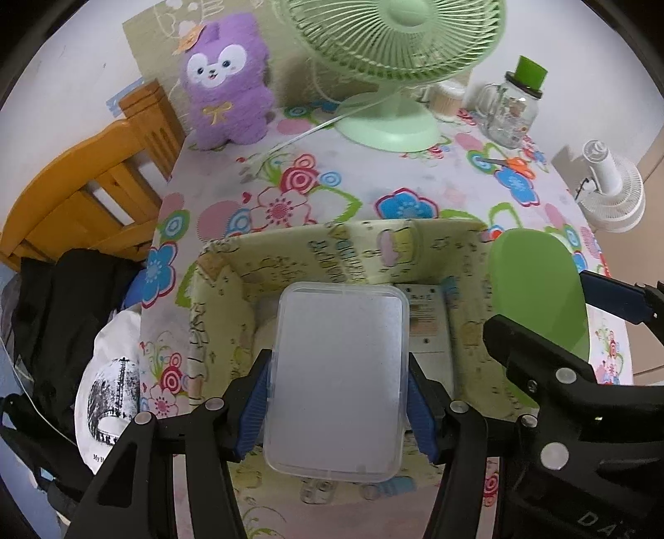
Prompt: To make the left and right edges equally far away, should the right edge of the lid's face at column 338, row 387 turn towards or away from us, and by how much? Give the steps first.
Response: Normal (right, down, forward): x=-0.08, y=-0.42, z=-0.90
Result: Turn it away from us by 3 deg.

